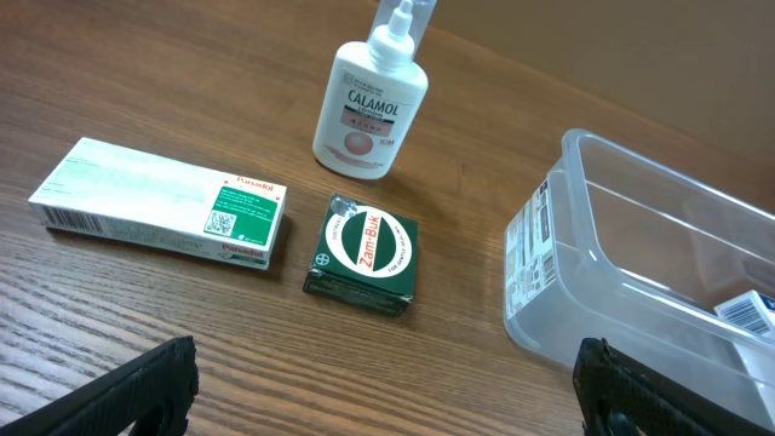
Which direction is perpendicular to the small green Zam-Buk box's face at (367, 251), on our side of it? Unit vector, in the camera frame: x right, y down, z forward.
[0.33, -0.63, -0.70]
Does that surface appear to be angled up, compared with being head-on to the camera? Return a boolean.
true
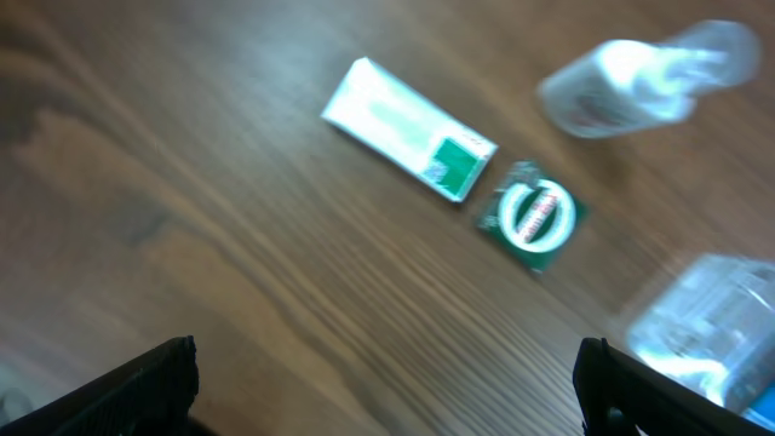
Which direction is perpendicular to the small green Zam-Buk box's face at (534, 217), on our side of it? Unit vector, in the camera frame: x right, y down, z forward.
[0.07, 0.03, -1.00]
